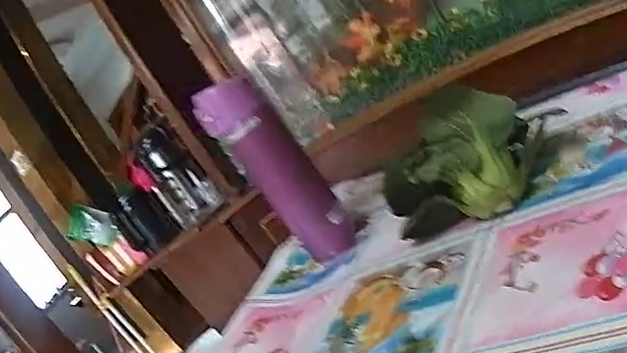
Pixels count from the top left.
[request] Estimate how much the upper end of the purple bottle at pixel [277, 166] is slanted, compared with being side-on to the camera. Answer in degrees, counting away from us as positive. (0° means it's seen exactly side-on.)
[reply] -6
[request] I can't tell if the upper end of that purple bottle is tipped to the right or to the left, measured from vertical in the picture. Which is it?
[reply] to the left
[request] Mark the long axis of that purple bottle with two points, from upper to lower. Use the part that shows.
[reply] [209, 81] and [347, 251]
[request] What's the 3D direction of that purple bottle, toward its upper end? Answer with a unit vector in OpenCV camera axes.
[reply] [-0.62, -0.77, -0.16]
